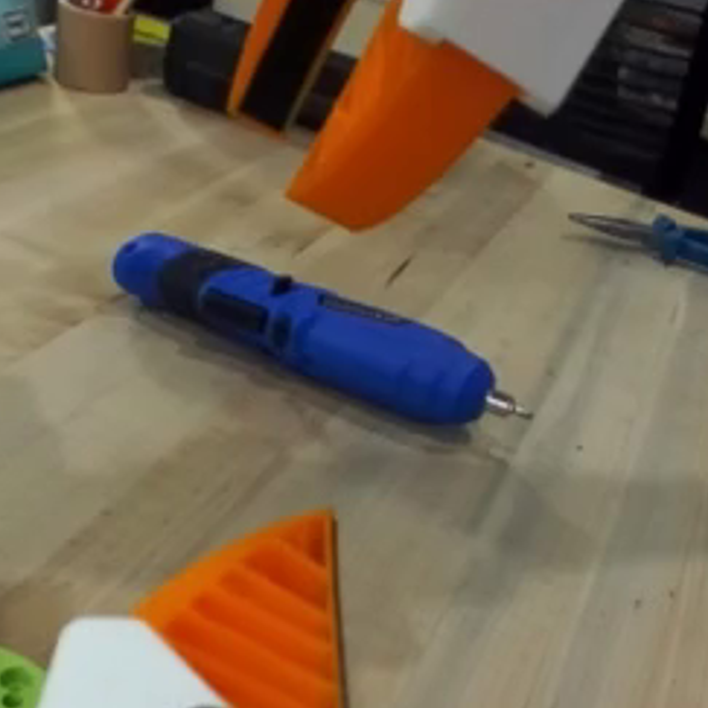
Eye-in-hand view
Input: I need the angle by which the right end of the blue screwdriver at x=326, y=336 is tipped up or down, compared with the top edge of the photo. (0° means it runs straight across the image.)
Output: down by 22°
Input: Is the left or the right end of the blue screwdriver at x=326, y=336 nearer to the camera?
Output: right
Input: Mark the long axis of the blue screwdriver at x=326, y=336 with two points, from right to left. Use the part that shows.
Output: x=530, y=417 and x=116, y=253
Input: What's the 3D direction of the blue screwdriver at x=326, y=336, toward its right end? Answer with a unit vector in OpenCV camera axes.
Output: (0.90, 0.35, -0.26)
